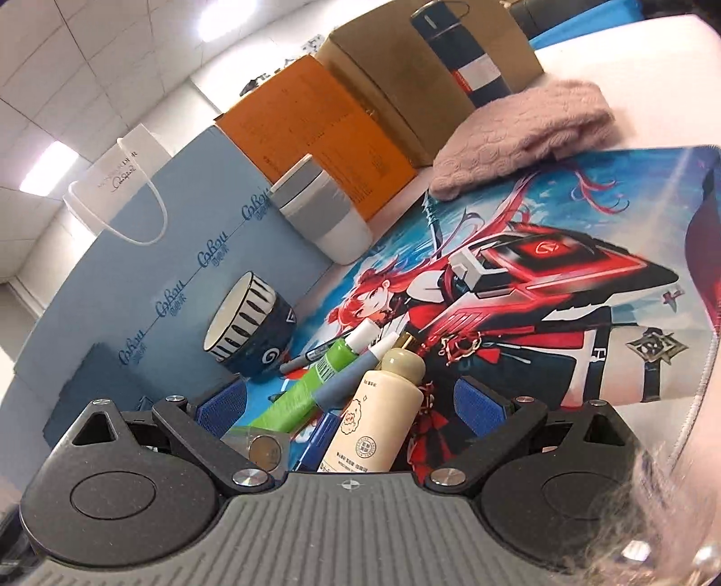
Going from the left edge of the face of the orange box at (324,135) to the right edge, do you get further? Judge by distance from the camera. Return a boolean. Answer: True
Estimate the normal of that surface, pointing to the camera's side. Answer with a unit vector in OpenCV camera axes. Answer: x=0.32, y=0.20, z=-0.92
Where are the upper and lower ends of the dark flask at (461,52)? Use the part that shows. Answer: (420,8) and (498,101)
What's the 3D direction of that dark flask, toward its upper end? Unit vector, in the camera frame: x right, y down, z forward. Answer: x=-0.65, y=-0.67, z=-0.37
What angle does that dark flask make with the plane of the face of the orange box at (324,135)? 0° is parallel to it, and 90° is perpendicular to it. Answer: 0 deg.
